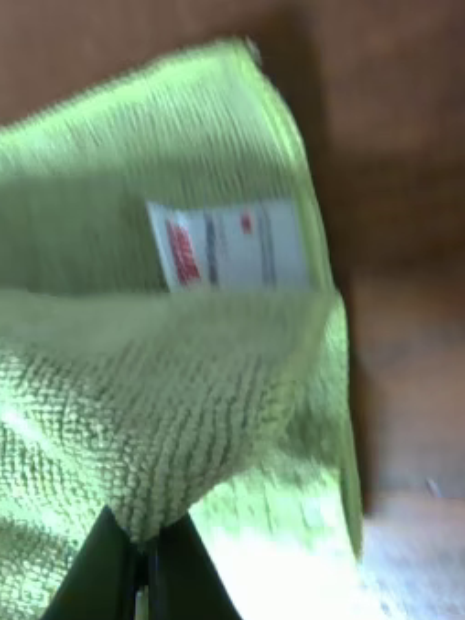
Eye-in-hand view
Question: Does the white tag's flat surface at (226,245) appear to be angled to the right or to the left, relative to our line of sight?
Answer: to the left

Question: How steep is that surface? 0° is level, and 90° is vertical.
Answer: 4 degrees

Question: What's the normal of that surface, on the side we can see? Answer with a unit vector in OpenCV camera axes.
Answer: [-0.35, 0.01, -0.94]

